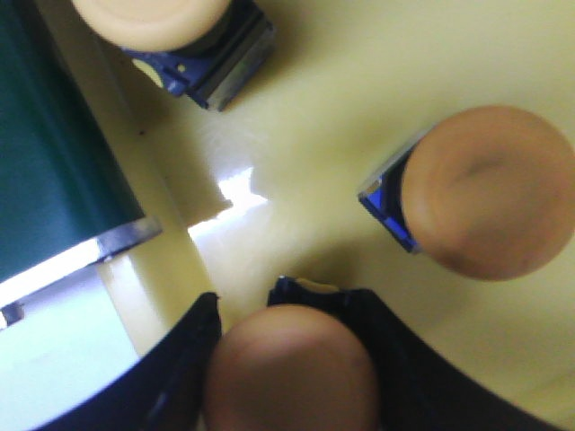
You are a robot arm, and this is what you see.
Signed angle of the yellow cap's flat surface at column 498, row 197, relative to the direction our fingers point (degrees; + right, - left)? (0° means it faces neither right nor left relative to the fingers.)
-5
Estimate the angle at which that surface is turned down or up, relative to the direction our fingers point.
Up by 20 degrees.
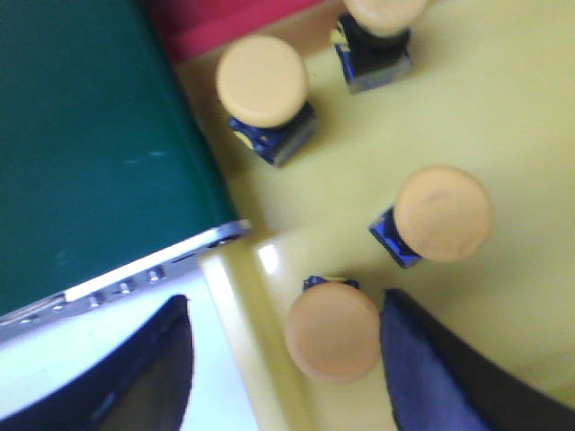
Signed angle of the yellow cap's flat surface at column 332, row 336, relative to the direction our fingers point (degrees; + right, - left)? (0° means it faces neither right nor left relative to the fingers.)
-2
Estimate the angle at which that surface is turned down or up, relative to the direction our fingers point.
Up by 31 degrees.
